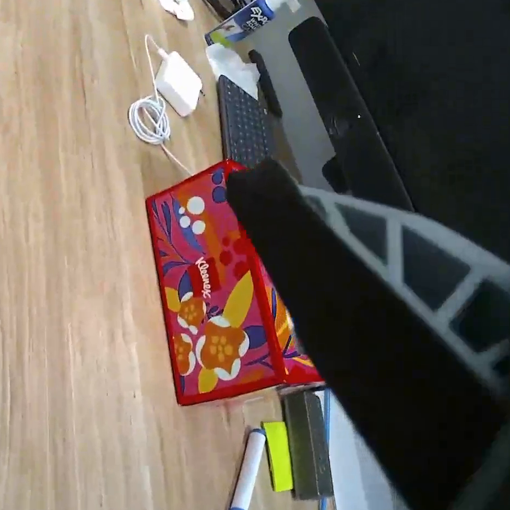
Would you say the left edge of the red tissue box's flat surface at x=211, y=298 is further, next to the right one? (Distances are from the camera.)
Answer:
yes
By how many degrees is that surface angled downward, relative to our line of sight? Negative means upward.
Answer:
-6
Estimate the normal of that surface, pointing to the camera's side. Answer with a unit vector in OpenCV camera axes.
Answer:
(-0.47, -0.14, -0.87)
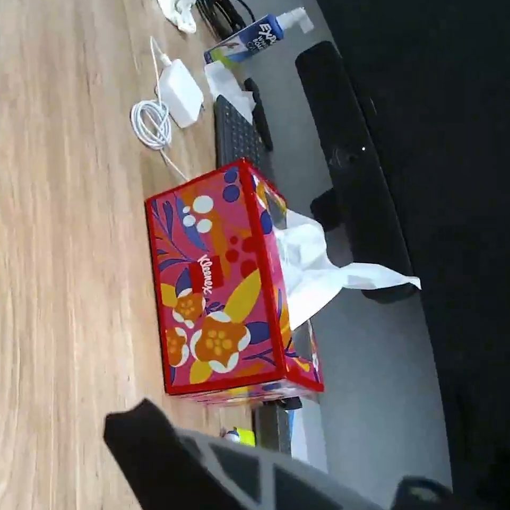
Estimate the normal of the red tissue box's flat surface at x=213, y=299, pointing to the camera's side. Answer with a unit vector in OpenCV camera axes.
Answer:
(-0.36, -0.28, -0.89)
